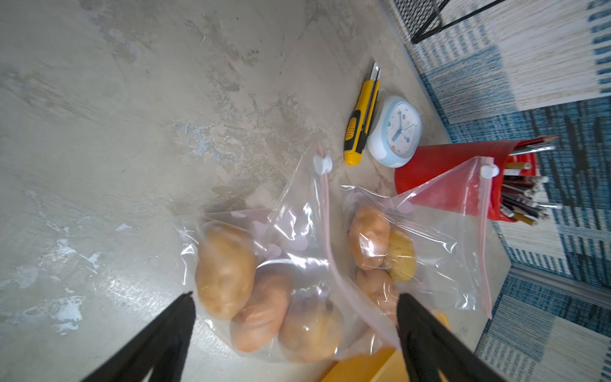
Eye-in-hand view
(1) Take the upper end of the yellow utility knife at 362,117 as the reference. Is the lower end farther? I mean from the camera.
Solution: Nope
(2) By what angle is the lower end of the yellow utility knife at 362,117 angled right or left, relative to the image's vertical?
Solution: Left by 16°
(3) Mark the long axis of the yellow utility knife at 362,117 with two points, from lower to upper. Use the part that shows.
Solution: 348,164 and 377,62
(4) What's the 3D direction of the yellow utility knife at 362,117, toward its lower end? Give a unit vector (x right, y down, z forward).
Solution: x=-0.31, y=0.95, z=-0.10
